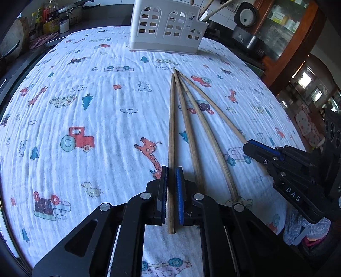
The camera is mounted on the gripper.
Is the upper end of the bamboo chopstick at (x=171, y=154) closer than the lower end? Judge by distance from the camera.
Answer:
Nope
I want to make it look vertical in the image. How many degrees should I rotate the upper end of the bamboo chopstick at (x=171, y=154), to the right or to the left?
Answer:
Turn it 1° left
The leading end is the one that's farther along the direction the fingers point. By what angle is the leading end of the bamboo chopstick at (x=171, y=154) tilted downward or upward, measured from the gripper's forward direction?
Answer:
43° up
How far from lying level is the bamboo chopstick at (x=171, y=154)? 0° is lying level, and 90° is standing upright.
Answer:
0°
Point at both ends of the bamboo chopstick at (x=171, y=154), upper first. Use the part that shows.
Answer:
(x=172, y=73) and (x=170, y=234)
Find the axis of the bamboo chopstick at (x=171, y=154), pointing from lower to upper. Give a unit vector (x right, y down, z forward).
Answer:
x=0.02, y=-0.85, z=0.52
